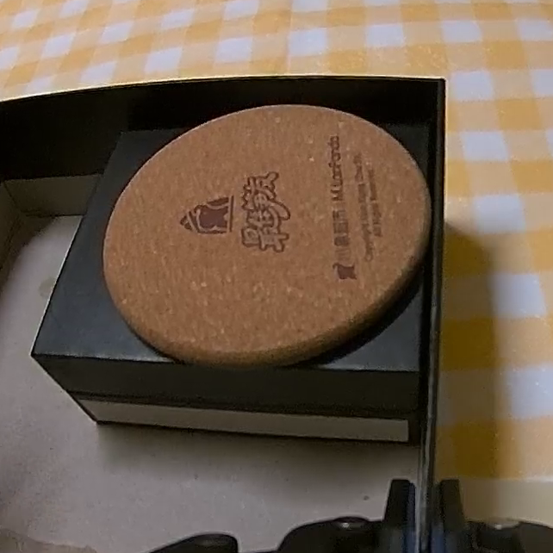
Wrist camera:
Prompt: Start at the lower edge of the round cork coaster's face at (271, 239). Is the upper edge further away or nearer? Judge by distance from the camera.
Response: further away

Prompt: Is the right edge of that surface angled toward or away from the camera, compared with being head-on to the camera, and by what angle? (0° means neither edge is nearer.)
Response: 14 degrees toward

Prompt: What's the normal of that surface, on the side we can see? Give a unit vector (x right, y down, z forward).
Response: [-0.19, -0.57, -0.80]

